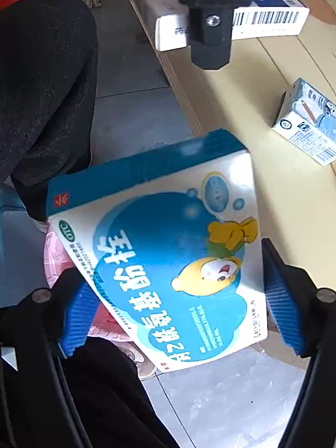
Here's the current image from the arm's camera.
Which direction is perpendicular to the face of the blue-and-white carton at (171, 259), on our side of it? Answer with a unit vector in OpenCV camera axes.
[0.13, 0.51, -0.85]
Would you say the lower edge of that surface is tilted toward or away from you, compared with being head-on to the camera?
Away from me.
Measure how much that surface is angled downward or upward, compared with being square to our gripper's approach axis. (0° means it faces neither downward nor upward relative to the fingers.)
Downward by 6 degrees.
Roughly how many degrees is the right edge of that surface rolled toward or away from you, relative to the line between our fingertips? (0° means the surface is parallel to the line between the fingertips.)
Away from me by 10 degrees.
